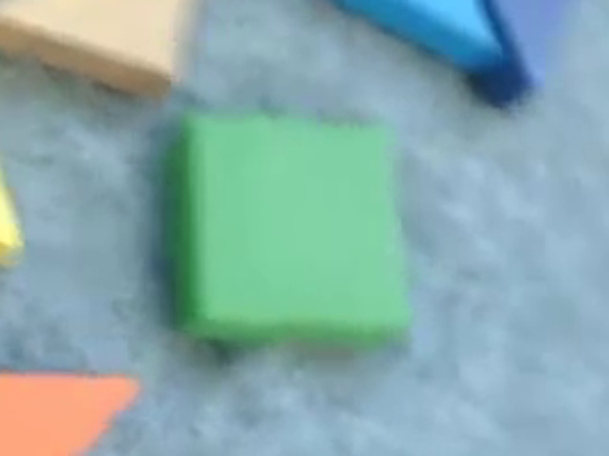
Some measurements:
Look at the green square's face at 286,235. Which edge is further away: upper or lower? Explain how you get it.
Normal (right, down, forward): [0.46, -0.38, -0.80]
Result: upper
